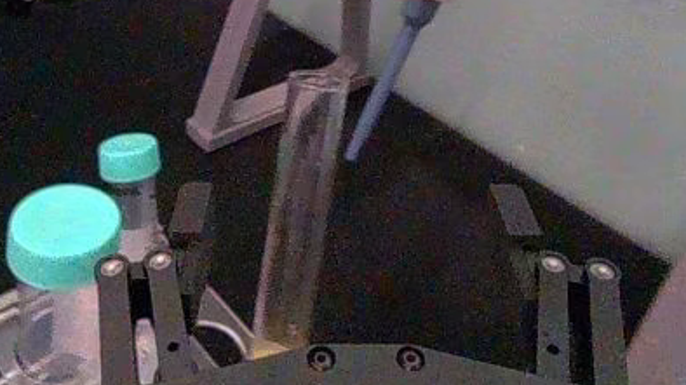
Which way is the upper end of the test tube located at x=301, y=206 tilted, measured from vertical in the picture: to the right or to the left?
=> Right.
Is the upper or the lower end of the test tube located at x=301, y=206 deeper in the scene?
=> Lower.
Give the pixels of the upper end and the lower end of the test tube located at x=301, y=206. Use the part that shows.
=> x=323, y=71 and x=275, y=357
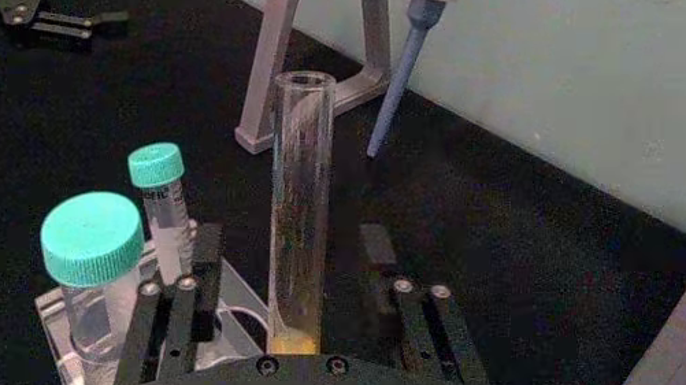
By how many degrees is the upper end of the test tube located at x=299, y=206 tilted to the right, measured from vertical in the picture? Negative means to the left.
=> 4
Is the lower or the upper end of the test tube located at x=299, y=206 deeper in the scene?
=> Lower.
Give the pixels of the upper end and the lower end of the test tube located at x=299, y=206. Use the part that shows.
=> x=307, y=72 and x=290, y=354
